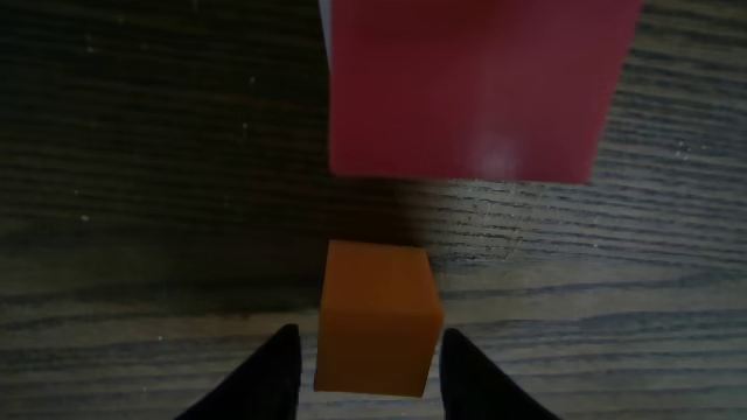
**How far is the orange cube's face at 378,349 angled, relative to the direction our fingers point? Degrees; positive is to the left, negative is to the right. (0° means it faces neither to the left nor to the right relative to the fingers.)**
-4

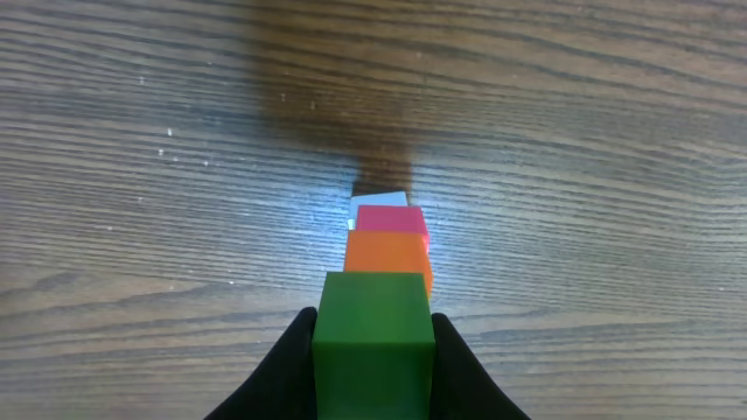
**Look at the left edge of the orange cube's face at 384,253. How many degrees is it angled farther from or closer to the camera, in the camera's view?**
3 degrees closer to the camera.

